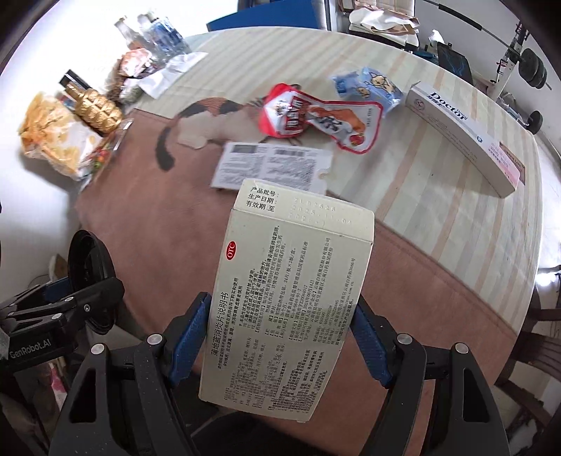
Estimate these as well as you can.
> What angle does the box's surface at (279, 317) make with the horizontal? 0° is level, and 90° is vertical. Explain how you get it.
Normal (right, down, forward): (0.00, -0.05, -1.00)
Up: (-0.21, -0.25, -0.95)
Result: 17 degrees
